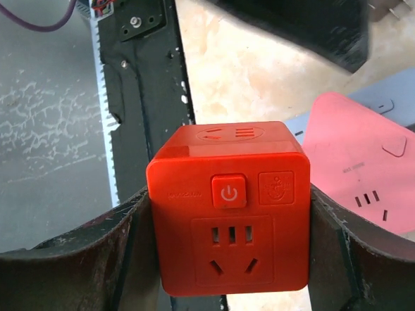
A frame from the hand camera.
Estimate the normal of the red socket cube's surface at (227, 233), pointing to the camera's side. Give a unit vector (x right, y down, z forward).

[-0.10, 0.27, -0.96]

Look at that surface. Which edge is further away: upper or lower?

Lower

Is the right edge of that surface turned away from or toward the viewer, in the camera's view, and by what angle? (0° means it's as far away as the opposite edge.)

2 deg toward

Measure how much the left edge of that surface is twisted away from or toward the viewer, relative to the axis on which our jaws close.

0 deg

